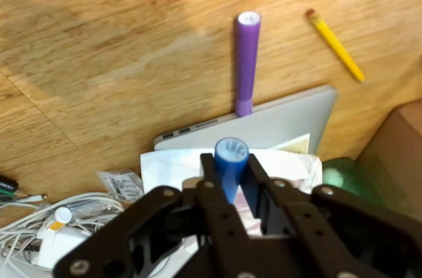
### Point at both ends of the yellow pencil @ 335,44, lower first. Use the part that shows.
363,80 and 307,9

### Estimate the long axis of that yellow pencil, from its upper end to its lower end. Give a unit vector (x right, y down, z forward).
(0.65, 0.28, 0.71)

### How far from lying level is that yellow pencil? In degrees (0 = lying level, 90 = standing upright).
0°

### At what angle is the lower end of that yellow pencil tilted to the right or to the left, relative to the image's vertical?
right by 38°

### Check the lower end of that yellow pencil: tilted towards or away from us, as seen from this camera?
away

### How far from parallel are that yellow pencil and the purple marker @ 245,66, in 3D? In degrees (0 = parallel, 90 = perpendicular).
38°

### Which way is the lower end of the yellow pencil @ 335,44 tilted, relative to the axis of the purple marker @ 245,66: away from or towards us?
away

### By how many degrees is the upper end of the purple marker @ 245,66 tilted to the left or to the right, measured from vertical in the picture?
right by 3°

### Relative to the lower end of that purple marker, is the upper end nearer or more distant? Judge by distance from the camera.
nearer

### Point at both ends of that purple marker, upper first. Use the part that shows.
247,11 and 242,116

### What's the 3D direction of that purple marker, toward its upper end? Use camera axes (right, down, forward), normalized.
(-0.07, -0.53, -0.85)

